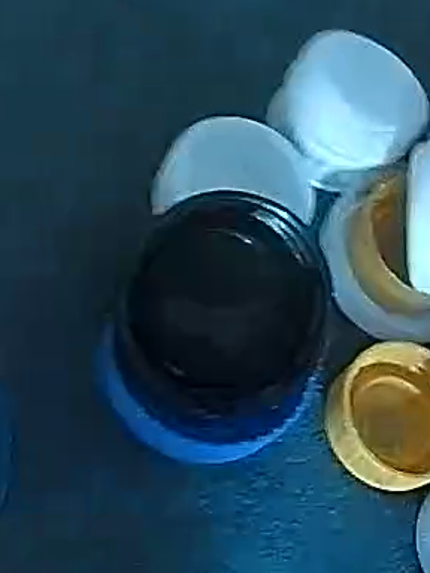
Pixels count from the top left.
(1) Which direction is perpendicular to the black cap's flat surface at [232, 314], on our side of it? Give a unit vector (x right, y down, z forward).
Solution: x=0.22, y=-0.25, z=-0.94
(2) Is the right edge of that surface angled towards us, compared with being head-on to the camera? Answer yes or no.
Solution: no
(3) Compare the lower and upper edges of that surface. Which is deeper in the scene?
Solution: upper
